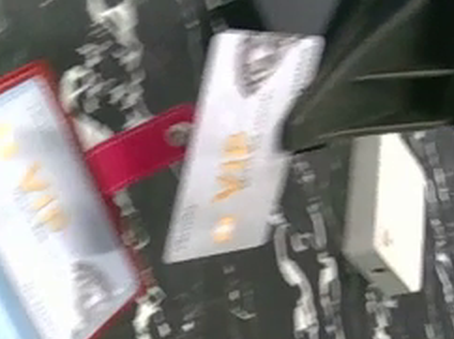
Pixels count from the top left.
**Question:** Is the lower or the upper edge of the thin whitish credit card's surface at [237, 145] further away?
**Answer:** Lower

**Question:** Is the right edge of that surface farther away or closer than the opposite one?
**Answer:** Farther away

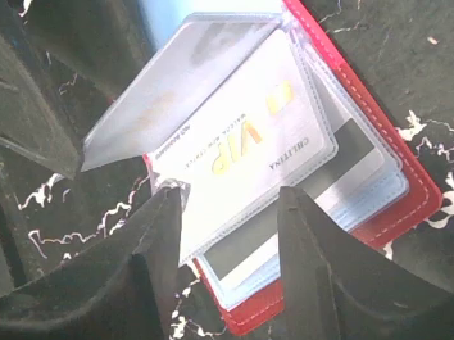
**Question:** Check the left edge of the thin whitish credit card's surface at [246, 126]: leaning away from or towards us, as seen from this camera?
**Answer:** Away

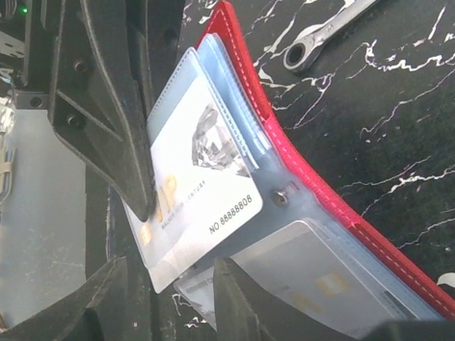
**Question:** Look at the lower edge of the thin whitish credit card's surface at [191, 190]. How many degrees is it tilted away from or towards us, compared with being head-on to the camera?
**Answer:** 4° away

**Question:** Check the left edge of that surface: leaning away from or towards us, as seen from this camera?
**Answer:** Away

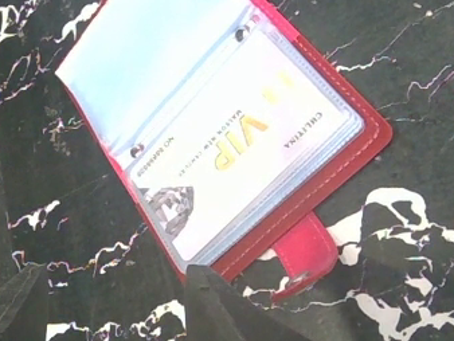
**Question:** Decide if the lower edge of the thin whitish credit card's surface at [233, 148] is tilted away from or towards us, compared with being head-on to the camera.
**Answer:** Towards

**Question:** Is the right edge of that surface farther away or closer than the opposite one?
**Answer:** Closer

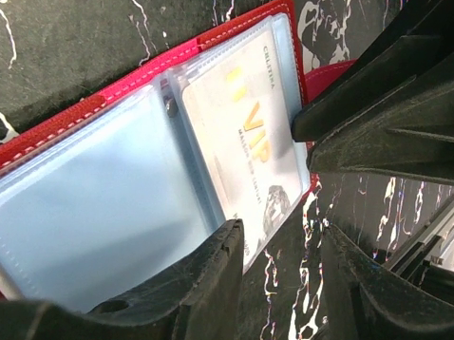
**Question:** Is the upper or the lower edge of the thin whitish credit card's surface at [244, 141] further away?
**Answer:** Lower

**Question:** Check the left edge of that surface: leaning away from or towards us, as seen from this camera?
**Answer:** Towards

